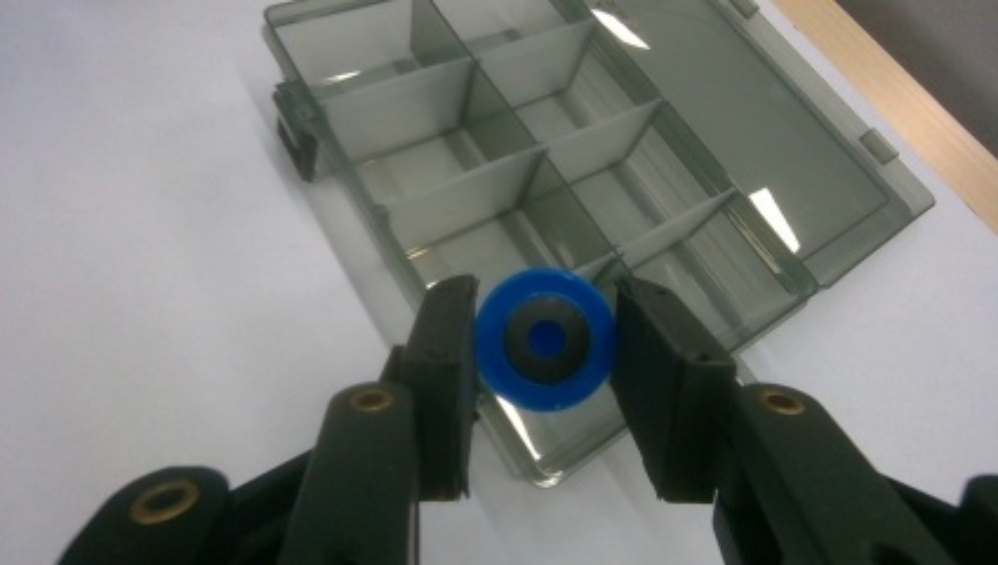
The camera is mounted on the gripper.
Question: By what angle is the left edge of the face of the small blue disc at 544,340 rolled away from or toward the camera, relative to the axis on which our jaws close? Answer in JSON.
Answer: {"direction": "none", "degrees": 0}

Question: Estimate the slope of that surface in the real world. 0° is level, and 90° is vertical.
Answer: 28°

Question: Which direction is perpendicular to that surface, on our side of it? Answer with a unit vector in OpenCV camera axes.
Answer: [0.02, 0.05, -1.00]

